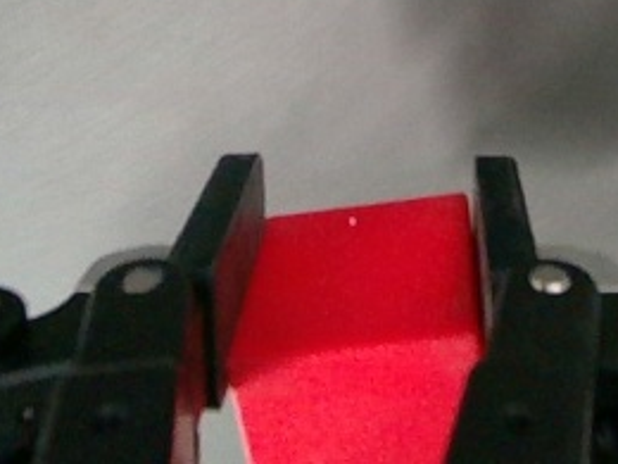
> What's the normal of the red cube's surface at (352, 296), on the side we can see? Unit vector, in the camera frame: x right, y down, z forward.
[-0.13, -0.74, -0.66]
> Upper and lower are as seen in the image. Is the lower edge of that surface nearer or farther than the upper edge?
Nearer
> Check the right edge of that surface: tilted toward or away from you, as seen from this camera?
Toward
